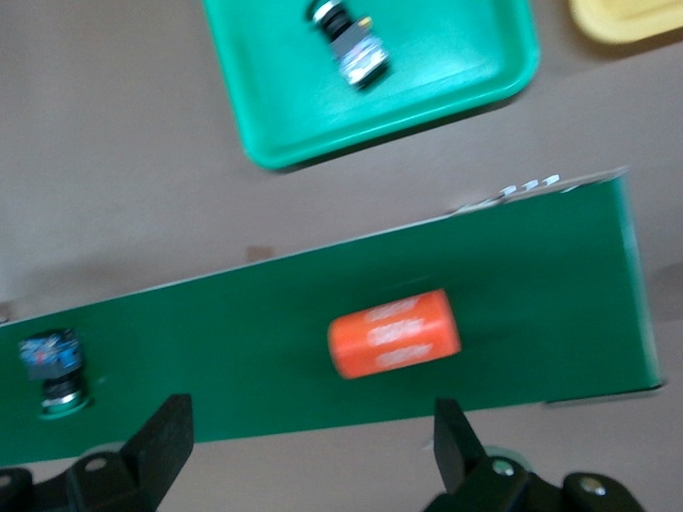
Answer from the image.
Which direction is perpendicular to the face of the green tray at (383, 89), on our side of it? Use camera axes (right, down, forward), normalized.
x=-0.24, y=0.14, z=-0.96
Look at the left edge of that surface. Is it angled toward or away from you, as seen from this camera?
Away.
